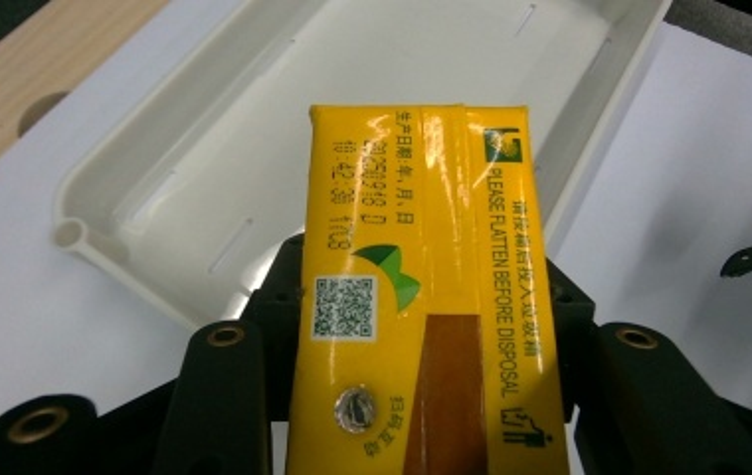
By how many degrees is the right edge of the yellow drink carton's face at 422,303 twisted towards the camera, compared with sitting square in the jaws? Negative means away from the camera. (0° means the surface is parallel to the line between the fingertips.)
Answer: 1
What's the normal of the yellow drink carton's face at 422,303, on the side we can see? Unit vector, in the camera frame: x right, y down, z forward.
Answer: x=0.01, y=-0.29, z=-0.96
